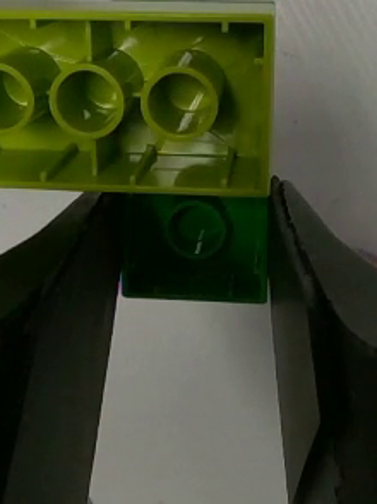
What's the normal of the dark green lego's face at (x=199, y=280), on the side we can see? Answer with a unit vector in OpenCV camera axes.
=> x=-0.12, y=0.38, z=-0.92
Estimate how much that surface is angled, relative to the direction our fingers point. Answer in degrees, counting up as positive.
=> 39
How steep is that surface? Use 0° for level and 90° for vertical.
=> 17 degrees
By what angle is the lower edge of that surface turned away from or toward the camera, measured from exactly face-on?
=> 25 degrees away
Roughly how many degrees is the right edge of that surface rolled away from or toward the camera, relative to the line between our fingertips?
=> 4 degrees toward
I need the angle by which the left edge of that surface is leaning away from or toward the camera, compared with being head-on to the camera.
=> 6 degrees away
